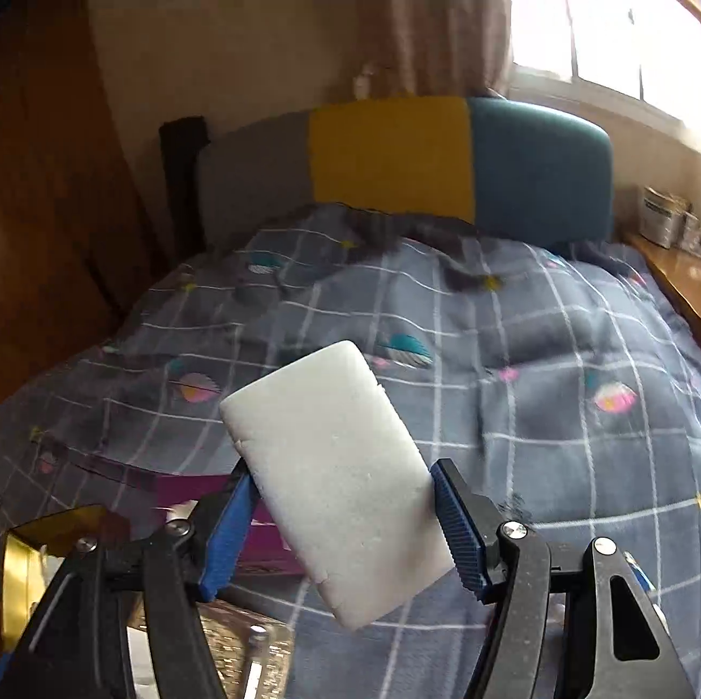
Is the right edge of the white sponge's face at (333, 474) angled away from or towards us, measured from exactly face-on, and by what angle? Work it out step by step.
Normal (right, down, forward): [0.13, -0.43, -0.89]
Result: away from us by 5°
